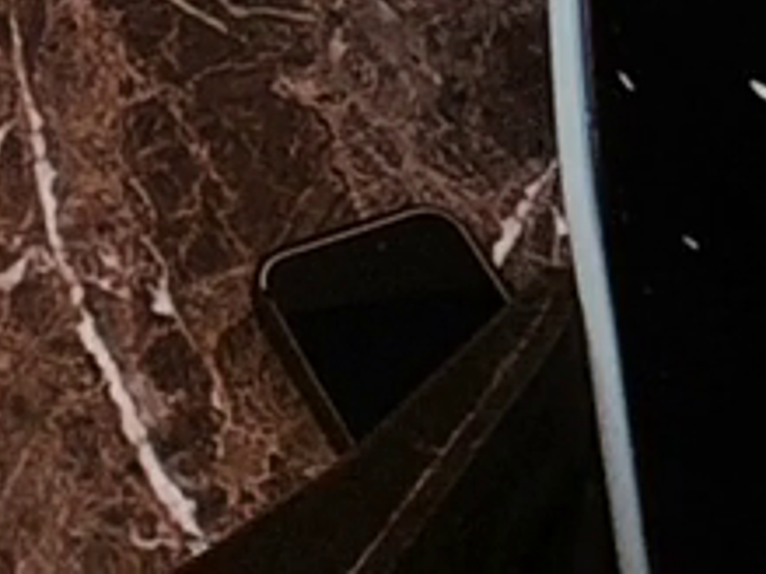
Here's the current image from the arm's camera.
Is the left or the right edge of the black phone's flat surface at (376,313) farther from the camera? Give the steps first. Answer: Normal (right, down, forward): [0.20, -0.46, -0.86]
Result: right
